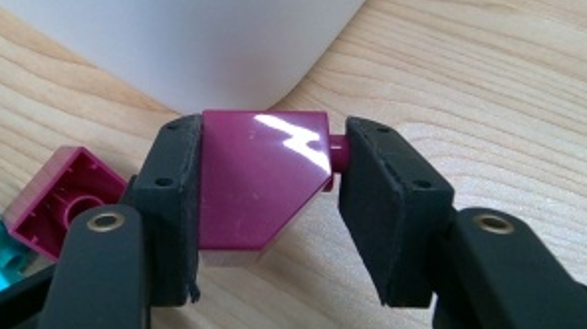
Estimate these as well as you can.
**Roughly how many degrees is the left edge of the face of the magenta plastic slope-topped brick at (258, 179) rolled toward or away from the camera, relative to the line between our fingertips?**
Away by 3°

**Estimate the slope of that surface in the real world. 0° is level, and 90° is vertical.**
4°

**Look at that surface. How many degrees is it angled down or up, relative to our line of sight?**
Up by 20°

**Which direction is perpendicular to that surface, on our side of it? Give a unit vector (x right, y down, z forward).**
(0.06, -0.38, -0.92)

